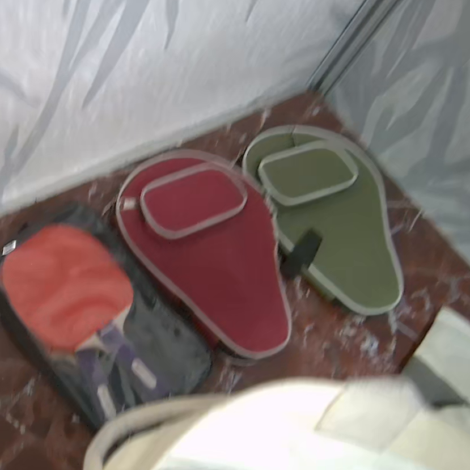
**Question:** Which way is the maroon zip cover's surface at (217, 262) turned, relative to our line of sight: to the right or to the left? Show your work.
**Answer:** Normal (right, down, forward): [0.36, -0.48, -0.80]
Result: right

